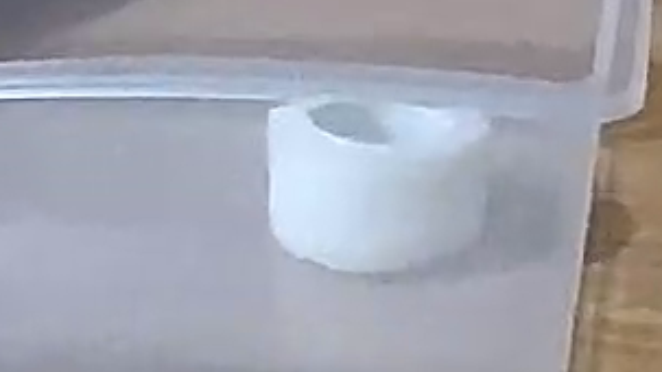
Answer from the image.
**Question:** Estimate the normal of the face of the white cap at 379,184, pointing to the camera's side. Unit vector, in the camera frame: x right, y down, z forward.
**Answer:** [-0.19, 0.52, -0.83]

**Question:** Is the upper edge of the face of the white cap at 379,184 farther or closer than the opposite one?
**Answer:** closer

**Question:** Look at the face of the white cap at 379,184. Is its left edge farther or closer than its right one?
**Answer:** farther

